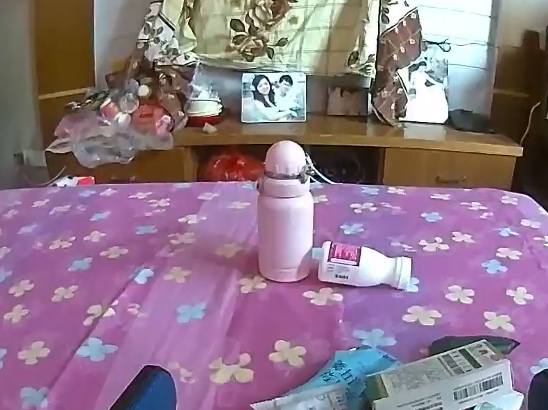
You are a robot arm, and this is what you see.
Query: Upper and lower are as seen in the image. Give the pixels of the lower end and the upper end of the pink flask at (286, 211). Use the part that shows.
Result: (286, 281) and (287, 140)
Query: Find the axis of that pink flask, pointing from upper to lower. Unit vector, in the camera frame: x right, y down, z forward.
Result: (0.01, 0.96, 0.29)
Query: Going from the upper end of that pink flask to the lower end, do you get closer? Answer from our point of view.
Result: nope
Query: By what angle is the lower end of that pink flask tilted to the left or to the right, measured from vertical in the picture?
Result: 0 deg
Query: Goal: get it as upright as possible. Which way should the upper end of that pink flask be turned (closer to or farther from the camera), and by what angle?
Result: turn it closer to the camera by 5 deg
